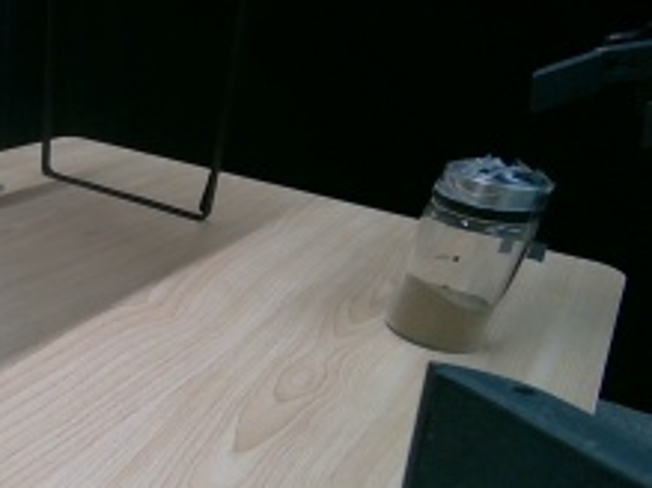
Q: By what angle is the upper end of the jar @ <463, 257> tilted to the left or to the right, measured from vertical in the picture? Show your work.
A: Ends: upper <505, 158>; lower <425, 348>
Result: 23 degrees right.
